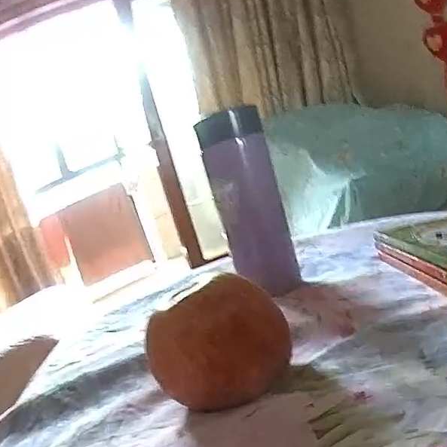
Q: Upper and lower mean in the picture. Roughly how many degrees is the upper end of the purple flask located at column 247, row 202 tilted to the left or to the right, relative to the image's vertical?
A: 17° left
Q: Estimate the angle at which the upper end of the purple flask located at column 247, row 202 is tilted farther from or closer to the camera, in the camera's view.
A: 3° closer
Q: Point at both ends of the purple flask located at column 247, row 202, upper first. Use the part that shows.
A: column 219, row 111 and column 277, row 295
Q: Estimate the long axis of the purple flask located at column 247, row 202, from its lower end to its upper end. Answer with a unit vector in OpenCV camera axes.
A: x=-0.32, y=-0.94, z=-0.07
